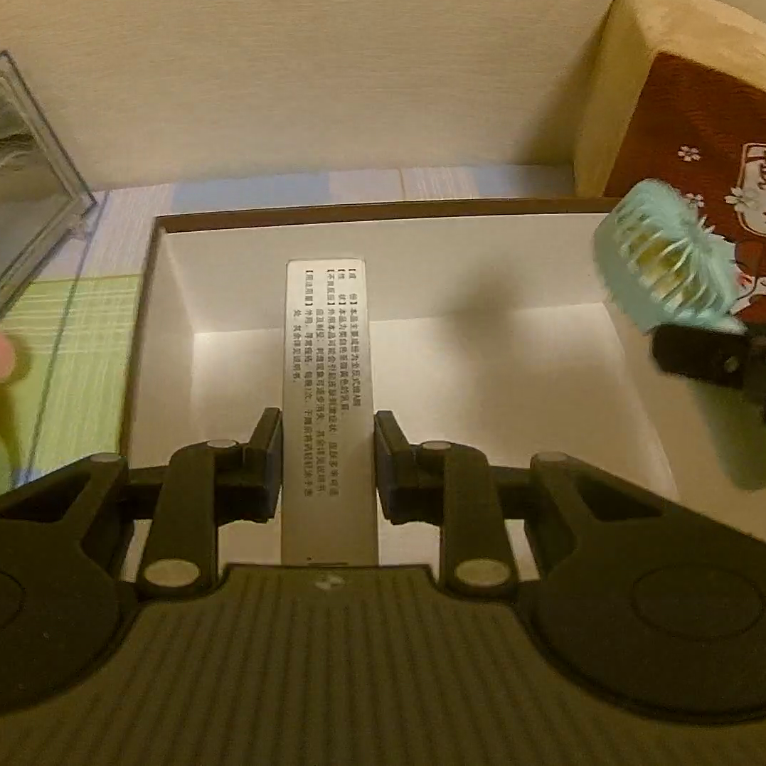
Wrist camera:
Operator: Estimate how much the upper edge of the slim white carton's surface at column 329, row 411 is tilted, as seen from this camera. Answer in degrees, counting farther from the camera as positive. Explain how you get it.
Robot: Normal (right, down, forward): [0.10, -0.35, -0.93]
Result: 17
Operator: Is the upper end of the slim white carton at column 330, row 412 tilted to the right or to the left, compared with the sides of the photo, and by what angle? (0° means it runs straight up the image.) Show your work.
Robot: Ends: upper column 331, row 258; lower column 329, row 565
Result: 0 deg
